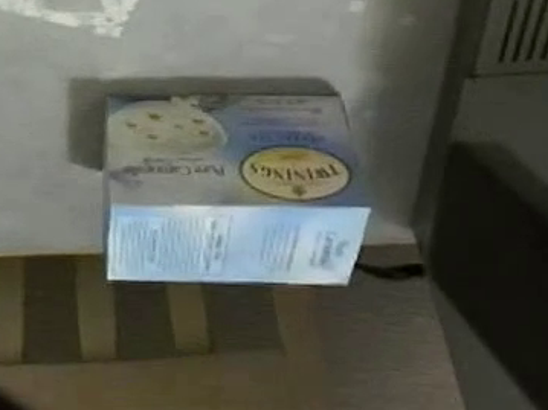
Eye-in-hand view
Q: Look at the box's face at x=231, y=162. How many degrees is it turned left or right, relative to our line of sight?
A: 6° right
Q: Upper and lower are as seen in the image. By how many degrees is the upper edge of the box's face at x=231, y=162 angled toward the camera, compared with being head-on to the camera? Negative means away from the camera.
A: -40
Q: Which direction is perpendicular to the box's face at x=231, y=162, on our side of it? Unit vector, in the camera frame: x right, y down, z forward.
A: x=0.11, y=-0.62, z=-0.78
